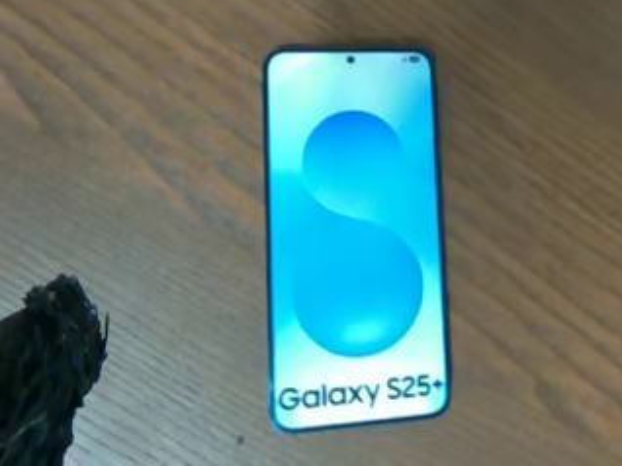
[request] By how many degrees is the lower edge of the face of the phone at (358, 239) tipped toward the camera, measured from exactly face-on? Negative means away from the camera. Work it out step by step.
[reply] Normal (right, down, forward): x=0.06, y=0.06, z=-1.00
Result: -4
